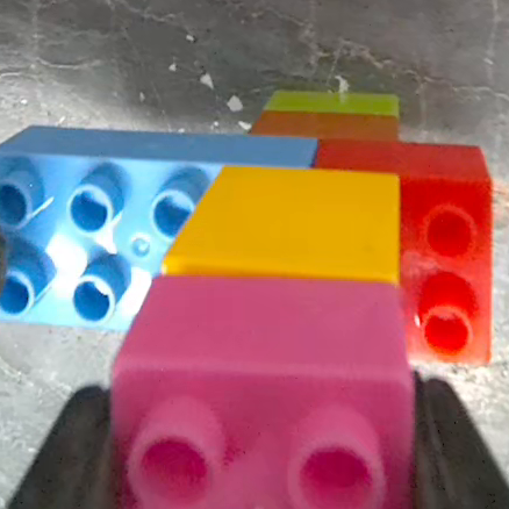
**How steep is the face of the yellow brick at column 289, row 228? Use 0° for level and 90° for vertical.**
89 deg

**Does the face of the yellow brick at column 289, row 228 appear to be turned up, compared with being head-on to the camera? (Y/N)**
Y

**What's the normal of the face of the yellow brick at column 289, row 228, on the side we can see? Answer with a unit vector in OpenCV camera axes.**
(0.03, -0.91, -0.42)

